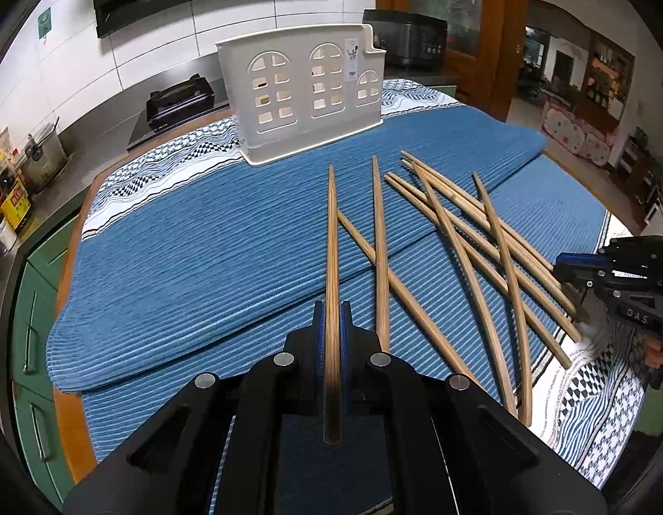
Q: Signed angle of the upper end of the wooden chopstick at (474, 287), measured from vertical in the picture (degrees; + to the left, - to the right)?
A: 21
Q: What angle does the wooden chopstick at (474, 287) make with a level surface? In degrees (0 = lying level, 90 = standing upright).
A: 3°
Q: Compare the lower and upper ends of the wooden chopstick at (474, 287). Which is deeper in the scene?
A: upper
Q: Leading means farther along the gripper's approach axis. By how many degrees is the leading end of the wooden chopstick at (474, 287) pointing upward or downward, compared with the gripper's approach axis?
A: 39° up
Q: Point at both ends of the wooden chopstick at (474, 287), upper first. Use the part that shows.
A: (413, 163) and (512, 417)
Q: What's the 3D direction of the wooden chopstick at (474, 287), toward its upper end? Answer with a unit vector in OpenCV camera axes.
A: x=-0.14, y=-0.84, z=0.53
